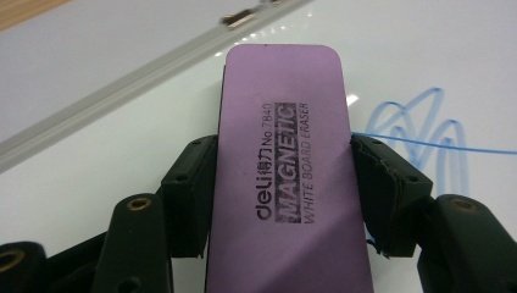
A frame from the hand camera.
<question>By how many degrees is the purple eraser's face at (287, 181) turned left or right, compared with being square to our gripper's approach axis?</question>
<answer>0 deg</answer>
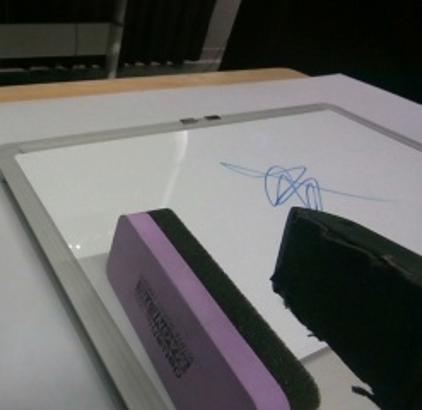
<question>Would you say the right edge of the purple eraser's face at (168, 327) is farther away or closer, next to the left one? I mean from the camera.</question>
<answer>closer</answer>
